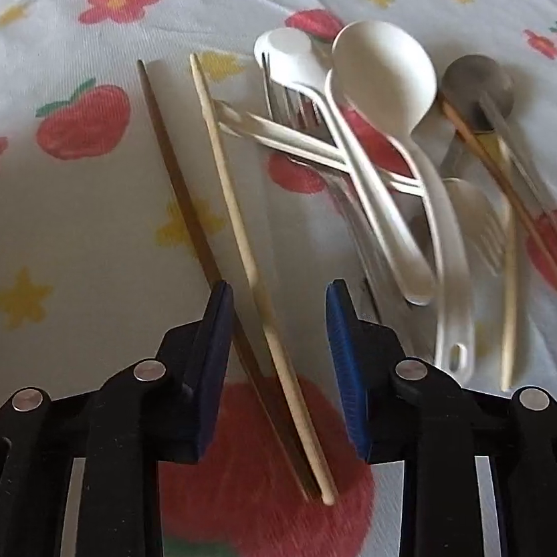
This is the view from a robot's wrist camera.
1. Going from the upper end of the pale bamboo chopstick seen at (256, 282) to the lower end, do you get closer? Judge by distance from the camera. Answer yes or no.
yes
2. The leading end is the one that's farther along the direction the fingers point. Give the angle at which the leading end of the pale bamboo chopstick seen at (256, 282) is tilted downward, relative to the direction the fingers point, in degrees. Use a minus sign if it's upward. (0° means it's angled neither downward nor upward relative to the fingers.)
-43
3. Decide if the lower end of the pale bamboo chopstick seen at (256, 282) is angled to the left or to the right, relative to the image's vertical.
right
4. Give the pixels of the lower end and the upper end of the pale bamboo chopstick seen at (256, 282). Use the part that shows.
(331, 504) and (192, 54)
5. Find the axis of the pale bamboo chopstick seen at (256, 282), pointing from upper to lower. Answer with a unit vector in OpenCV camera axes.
[0.30, 0.90, -0.32]
